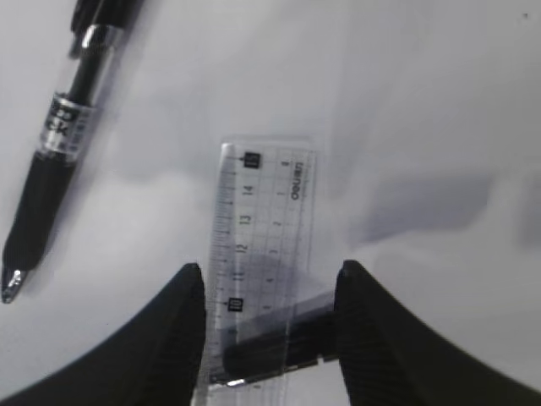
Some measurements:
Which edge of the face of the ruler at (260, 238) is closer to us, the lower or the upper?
upper
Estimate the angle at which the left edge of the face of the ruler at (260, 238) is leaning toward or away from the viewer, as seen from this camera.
2 deg toward
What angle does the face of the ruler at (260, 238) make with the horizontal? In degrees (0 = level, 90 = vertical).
0 deg
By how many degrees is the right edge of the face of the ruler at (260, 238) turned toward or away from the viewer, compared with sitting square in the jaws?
1 deg away
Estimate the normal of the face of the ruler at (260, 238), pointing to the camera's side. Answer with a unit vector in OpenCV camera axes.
x=0.05, y=0.32, z=-0.94
